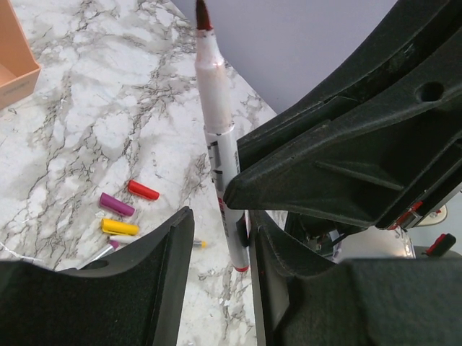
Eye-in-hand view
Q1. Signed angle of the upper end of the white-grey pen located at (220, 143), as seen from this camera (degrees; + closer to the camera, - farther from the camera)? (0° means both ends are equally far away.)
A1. 47

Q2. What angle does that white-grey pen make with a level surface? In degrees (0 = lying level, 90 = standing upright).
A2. 43°

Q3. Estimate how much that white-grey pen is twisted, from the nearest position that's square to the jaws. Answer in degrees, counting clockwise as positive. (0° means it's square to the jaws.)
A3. -5

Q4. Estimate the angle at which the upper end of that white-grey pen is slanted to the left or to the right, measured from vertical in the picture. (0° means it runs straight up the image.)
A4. 8° left

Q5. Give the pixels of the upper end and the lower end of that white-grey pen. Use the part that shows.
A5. (199, 0) and (239, 272)

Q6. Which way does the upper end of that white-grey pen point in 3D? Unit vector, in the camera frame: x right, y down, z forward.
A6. x=-0.09, y=-0.72, z=-0.69

